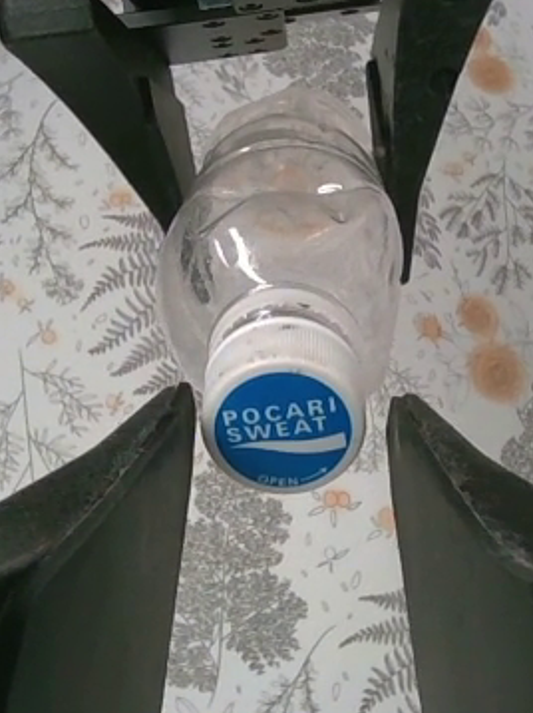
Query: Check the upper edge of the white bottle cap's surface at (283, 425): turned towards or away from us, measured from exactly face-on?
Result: Towards.
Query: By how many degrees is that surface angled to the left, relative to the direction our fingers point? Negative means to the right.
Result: -2
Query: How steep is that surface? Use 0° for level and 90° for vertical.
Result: 47°.
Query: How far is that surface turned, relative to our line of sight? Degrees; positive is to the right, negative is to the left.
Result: 1
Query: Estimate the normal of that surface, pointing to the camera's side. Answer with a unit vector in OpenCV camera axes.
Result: [-0.01, 0.42, -0.91]
